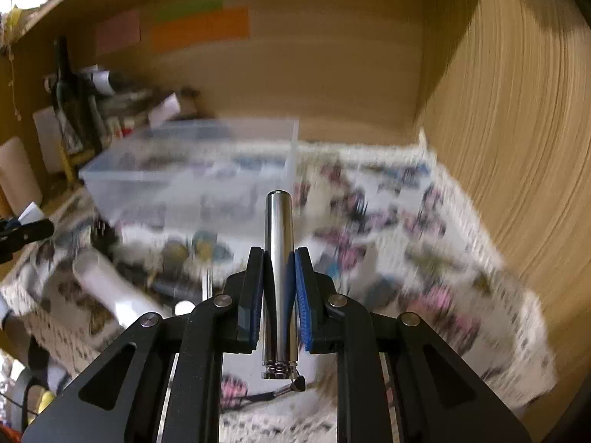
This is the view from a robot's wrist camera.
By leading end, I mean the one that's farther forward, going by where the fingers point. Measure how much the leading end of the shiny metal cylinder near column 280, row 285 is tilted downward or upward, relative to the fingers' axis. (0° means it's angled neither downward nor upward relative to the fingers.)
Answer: 38 deg up
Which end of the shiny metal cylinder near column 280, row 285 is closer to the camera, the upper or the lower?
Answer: lower
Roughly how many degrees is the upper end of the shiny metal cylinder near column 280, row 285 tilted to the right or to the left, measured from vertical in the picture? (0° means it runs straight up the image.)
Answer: 1 deg left
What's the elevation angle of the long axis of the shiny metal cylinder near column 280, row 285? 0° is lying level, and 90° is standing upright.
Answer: 16 deg
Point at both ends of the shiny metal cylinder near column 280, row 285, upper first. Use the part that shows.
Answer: column 278, row 190 and column 281, row 379
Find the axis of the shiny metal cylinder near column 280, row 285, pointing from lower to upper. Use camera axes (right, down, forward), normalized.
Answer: x=-0.05, y=-0.85, z=0.52
